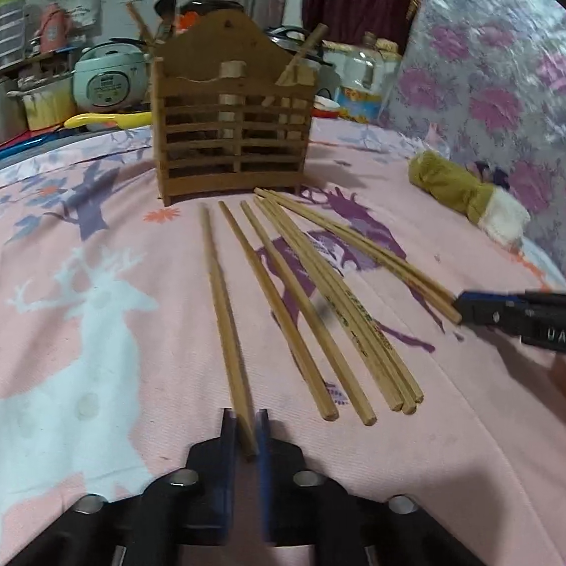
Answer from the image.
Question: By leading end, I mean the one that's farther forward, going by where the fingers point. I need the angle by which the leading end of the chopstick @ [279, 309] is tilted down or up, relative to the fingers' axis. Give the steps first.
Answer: Ends: upper [220, 200]; lower [333, 420]
Axis, lower to upper (right, down, forward): x=-0.36, y=-0.64, z=0.68
Fingers: x=-0.13, y=-0.08, z=0.99
Result: 37 deg up

